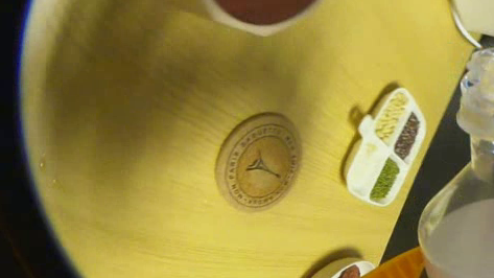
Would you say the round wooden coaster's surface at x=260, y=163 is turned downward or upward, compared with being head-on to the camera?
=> down
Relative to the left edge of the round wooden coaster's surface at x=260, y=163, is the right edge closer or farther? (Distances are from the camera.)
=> farther
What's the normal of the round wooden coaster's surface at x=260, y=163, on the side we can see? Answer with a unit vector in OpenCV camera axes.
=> [0.60, 0.24, -0.77]
